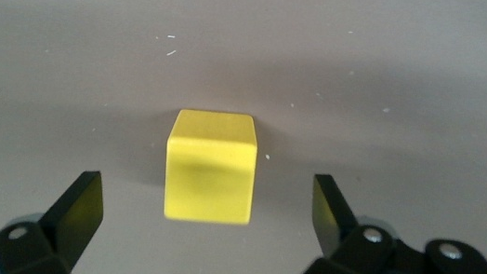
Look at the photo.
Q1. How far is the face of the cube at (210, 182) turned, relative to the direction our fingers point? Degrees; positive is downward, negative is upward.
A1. 3

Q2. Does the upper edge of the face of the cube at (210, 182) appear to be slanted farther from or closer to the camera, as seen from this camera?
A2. closer

